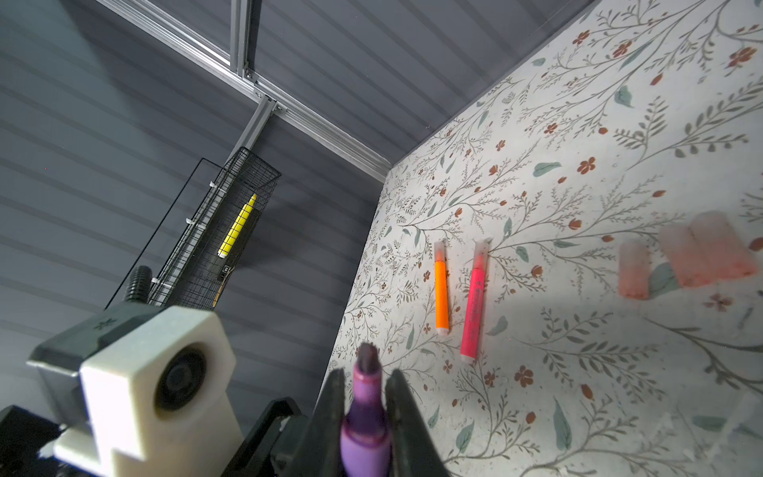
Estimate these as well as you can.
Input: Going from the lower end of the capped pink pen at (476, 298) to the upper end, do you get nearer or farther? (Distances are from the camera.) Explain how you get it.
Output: Ends: upper (483, 240); lower (468, 360)
Axis, lower to upper (right, down, forward): x=0.26, y=-0.88, z=0.39
Result: farther
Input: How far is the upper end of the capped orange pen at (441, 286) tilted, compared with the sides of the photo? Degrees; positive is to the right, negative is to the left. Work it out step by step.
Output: Ends: upper (439, 241); lower (443, 334)
Result: -3
